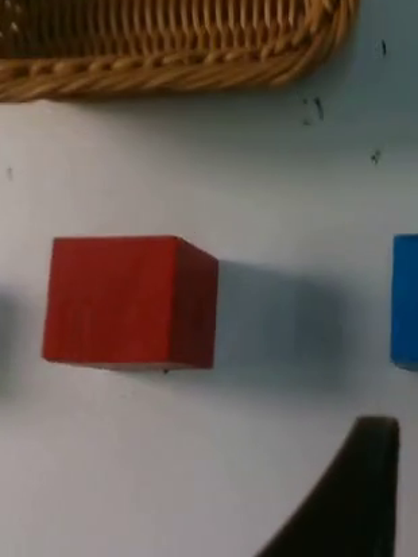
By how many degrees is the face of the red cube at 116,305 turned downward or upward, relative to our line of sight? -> 10 degrees upward.
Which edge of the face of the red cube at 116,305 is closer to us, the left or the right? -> The right edge.
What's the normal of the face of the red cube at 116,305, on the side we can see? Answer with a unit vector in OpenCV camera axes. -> x=-0.33, y=-0.19, z=-0.92
